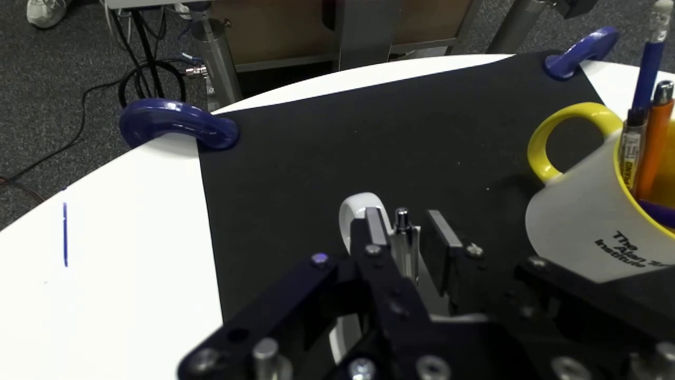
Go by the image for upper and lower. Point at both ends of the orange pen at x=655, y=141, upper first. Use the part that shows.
x=668, y=80 and x=642, y=199
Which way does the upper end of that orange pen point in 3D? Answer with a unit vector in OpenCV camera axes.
[-0.39, -0.67, -0.63]
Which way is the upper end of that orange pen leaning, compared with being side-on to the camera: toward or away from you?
toward
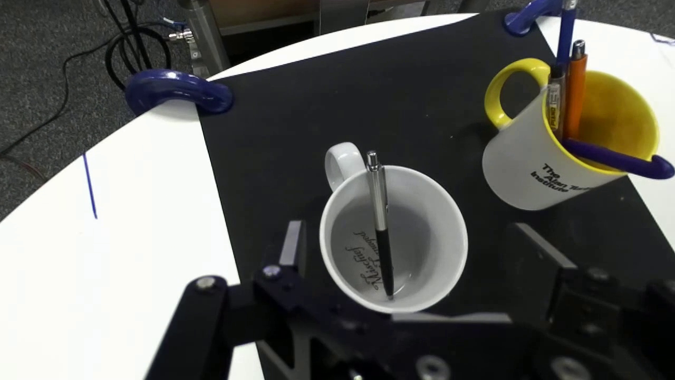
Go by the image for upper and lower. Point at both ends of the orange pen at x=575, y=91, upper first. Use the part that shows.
x=580, y=39 and x=570, y=139
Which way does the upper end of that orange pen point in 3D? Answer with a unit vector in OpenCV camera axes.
[-0.39, -0.58, -0.71]
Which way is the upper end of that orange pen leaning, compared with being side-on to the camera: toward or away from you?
toward
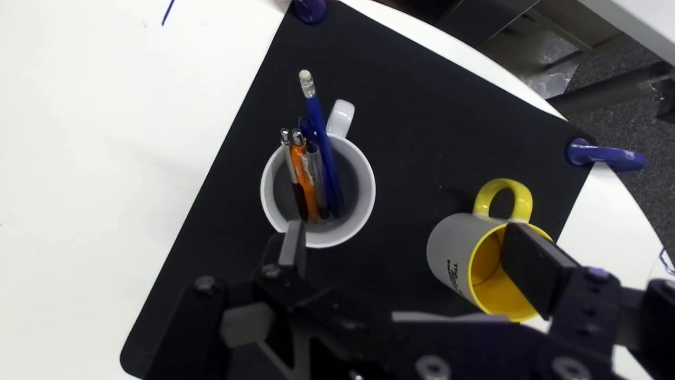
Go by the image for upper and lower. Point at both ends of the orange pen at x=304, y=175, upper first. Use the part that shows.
x=292, y=129 and x=315, y=221
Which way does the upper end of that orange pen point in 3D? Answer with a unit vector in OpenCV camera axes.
[-0.10, -0.64, -0.76]
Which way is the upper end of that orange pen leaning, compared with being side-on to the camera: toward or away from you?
toward
